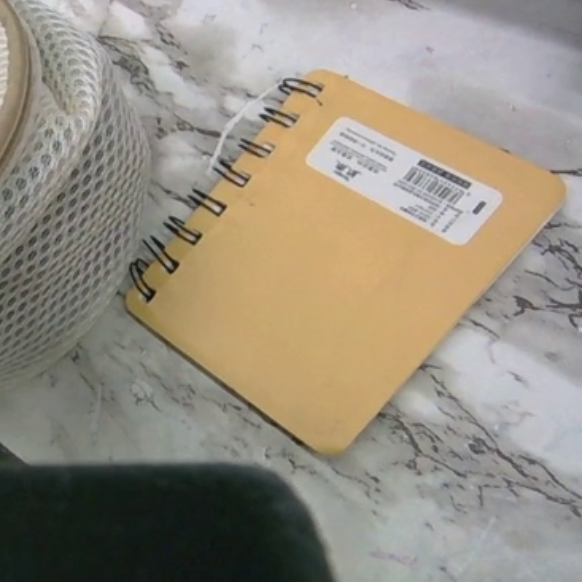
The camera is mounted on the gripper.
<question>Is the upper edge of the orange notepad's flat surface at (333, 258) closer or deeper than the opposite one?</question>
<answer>Deeper.</answer>
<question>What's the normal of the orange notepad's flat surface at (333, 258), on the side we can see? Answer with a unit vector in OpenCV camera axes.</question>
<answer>(0.02, -0.20, -0.98)</answer>
